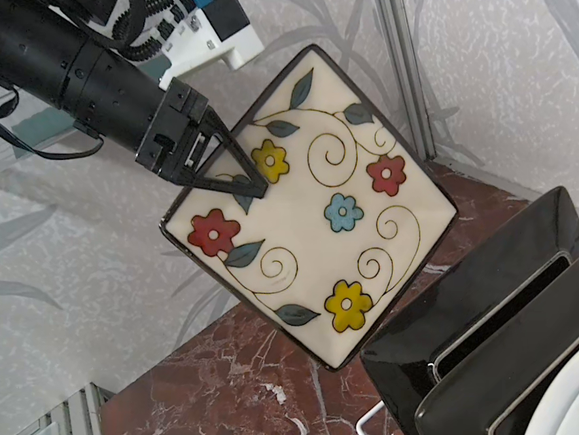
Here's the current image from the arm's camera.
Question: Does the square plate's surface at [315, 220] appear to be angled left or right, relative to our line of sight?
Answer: right

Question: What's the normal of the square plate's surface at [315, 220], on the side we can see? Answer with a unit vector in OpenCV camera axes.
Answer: (0.10, -0.02, -0.99)

